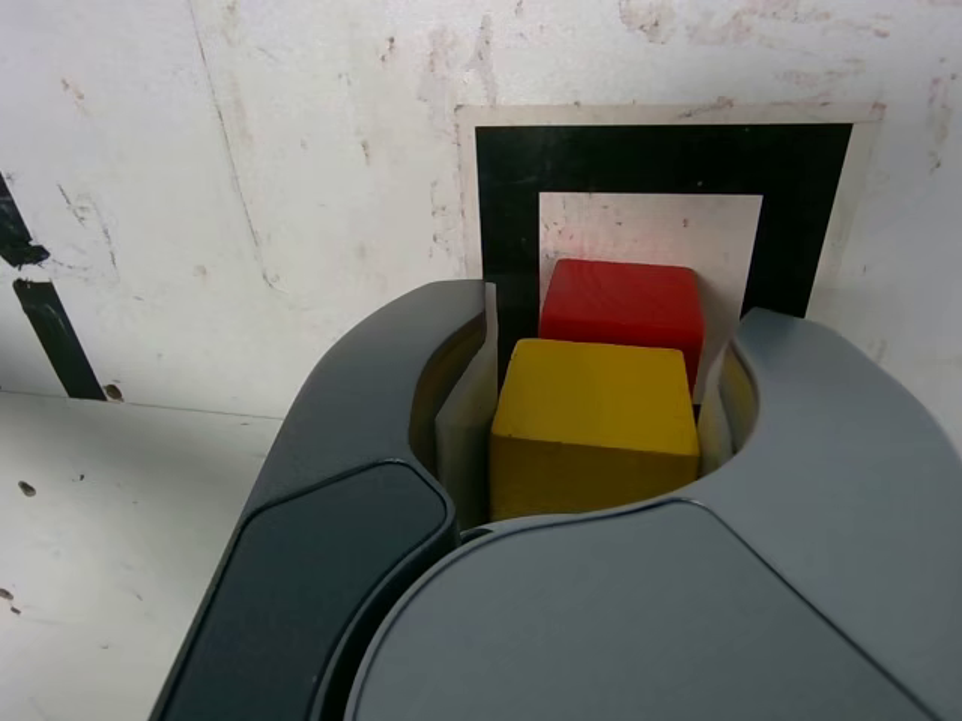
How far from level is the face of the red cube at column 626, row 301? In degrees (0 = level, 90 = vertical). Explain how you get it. Normal (right, down, forward): (-0.02, -0.86, -0.51)
Up: (-0.19, 0.51, -0.84)
Result: 90°.
